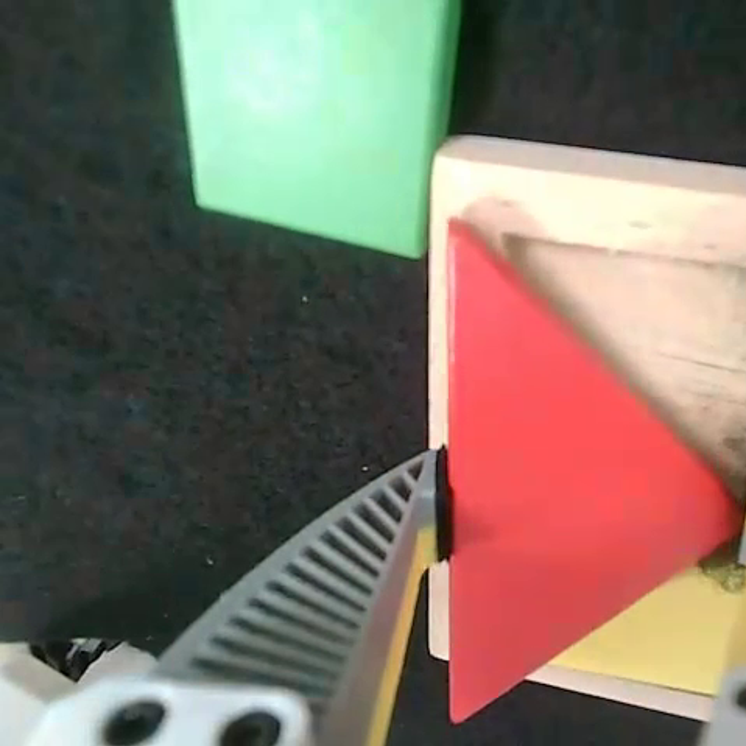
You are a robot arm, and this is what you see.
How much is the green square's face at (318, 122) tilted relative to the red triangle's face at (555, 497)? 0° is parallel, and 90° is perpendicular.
16°
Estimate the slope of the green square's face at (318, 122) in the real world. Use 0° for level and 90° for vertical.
1°
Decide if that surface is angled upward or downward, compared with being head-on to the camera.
down
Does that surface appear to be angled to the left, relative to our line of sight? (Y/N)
Y
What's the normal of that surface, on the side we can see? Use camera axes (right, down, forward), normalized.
x=-0.32, y=0.58, z=-0.75
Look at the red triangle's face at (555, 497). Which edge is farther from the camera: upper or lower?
lower
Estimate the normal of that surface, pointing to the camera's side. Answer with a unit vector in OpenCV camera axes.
x=-0.13, y=0.43, z=-0.89
